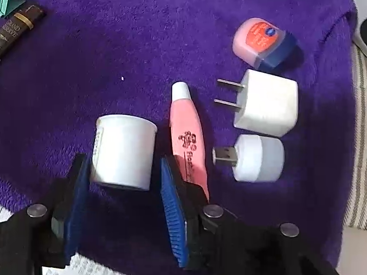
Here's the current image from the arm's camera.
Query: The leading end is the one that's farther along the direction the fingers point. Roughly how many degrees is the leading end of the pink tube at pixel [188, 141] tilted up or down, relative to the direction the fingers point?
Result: Up by 48°.
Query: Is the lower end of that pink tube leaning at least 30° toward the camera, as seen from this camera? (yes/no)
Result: No.
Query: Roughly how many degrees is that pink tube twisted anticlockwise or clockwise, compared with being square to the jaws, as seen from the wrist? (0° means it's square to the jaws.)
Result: Anticlockwise by 7°.
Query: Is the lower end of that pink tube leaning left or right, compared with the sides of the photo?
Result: Right.
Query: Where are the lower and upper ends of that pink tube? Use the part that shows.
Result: [198, 201] and [177, 82]
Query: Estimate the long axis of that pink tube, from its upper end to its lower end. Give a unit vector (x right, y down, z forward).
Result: (0.17, 0.95, -0.28)
